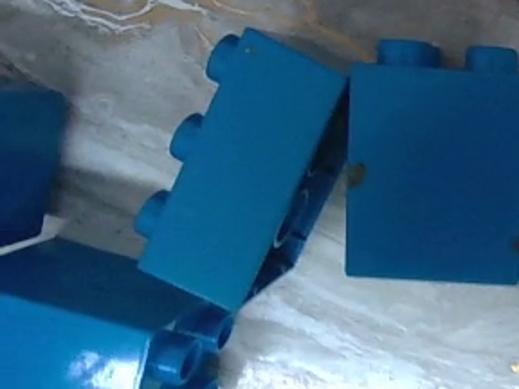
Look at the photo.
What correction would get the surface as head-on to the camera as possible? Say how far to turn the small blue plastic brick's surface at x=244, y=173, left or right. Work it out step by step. Normal (right, down, forward): (-0.35, 0.15, -0.93)
Result: turn it right by 22°
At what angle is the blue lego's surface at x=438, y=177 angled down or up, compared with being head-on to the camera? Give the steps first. Normal (right, down, forward): (-0.33, 0.14, -0.93)
Result: down by 7°
